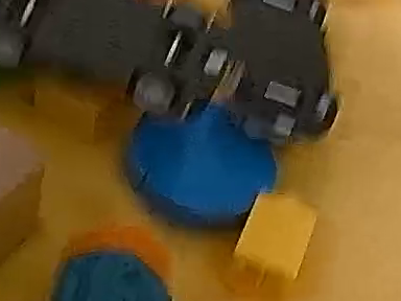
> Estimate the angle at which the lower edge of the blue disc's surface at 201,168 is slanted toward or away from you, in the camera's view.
toward by 35 degrees
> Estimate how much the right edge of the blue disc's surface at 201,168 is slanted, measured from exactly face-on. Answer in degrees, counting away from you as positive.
17
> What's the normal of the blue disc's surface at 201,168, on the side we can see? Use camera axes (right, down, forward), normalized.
x=0.23, y=-0.58, z=-0.78
